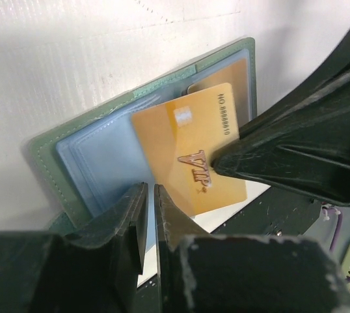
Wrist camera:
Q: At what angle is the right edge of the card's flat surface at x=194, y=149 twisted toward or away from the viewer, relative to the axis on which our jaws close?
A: 7 deg away
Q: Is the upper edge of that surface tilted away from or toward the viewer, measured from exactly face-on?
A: Toward
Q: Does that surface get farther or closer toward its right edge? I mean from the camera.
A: Farther
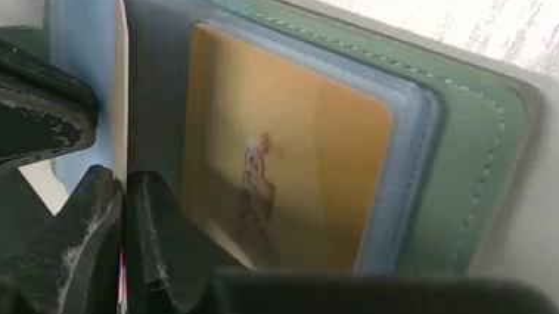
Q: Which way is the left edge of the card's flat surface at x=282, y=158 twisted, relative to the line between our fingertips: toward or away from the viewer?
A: Away
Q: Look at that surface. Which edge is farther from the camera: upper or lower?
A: Lower
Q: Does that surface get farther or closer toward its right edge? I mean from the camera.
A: Closer
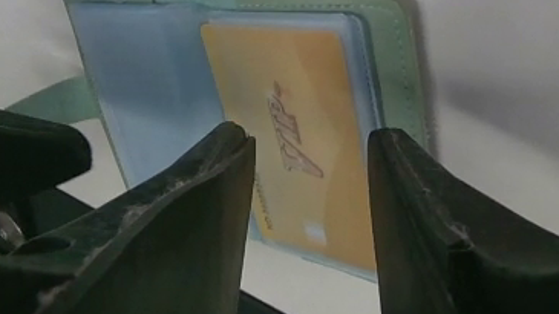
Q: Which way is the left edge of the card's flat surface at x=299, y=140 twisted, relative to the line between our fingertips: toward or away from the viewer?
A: Away
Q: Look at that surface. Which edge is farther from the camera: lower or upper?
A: Lower
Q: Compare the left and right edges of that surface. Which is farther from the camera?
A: Left
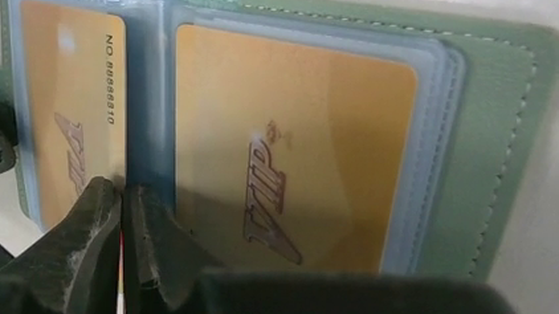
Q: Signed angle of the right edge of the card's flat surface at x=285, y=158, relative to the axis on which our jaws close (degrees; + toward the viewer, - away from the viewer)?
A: 44
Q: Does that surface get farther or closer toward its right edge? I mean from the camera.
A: Closer
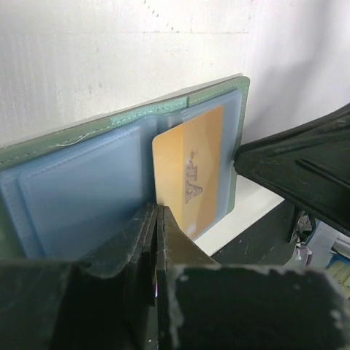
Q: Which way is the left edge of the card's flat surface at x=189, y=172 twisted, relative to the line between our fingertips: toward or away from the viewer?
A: Toward
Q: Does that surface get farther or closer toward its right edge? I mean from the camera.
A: Farther
